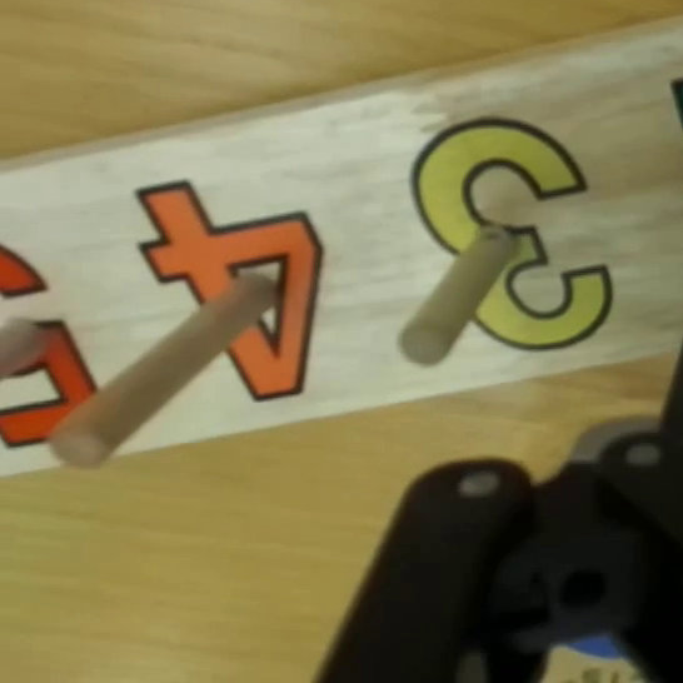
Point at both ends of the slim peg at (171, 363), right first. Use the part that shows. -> (266, 276) and (62, 461)
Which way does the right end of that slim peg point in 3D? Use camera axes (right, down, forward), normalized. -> [0.38, -0.52, 0.76]
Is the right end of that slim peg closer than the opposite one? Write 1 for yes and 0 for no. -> 0
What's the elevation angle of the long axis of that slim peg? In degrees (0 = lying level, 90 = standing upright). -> 89°
